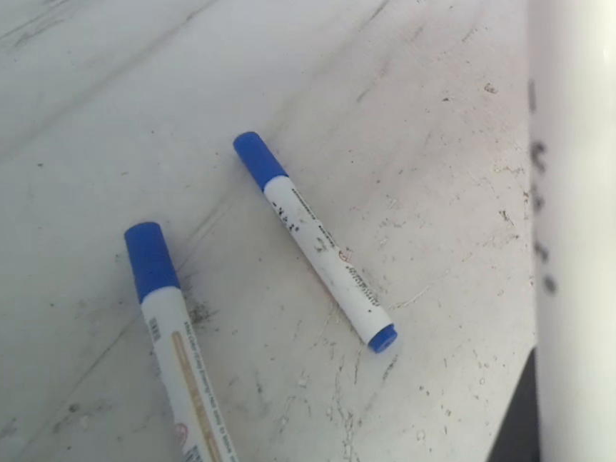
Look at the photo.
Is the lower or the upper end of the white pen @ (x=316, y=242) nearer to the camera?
lower

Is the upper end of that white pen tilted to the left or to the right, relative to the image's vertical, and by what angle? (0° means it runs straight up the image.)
36° left

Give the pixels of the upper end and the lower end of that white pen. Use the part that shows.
(x=239, y=135) and (x=389, y=344)

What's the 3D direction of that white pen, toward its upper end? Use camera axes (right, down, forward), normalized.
[-0.51, -0.73, 0.46]

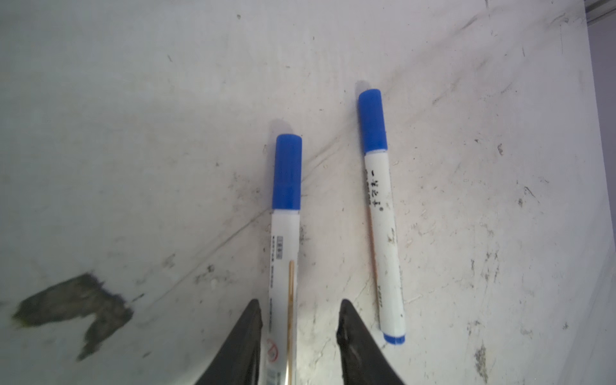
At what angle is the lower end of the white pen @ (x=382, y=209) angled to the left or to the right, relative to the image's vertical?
6° right

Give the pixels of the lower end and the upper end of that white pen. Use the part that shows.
(x=395, y=344) and (x=369, y=89)

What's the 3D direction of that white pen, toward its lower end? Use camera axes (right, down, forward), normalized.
[0.09, 1.00, -0.03]

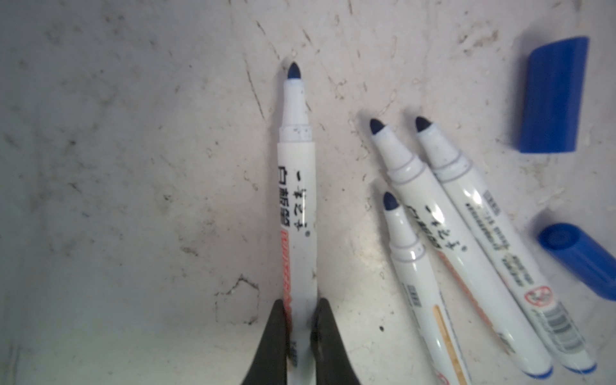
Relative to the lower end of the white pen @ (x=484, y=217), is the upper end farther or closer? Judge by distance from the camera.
closer

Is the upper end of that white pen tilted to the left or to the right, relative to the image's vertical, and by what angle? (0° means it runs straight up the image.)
33° left

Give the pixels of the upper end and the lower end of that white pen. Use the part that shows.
(x=419, y=116) and (x=585, y=373)

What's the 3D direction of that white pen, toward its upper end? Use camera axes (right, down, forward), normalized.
[-0.62, -0.77, -0.15]

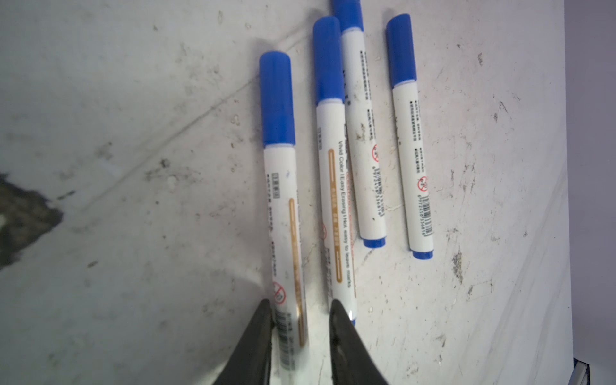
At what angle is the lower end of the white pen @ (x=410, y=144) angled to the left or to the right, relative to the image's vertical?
6° right

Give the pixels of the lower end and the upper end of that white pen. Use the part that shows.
(x=422, y=259) and (x=397, y=15)

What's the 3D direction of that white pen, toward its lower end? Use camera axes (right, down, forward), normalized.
[0.16, 0.98, 0.13]

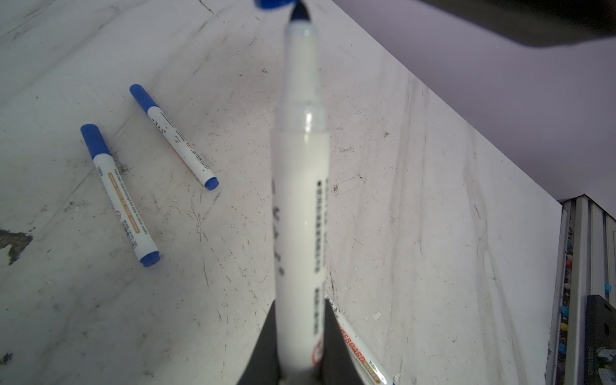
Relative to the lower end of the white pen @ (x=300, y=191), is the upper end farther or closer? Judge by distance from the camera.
closer

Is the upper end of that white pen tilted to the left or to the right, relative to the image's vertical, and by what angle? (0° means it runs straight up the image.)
0°

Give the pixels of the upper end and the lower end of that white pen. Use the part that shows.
(x=299, y=1) and (x=300, y=383)

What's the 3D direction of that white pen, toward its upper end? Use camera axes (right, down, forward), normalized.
[0.01, -0.97, -0.23]

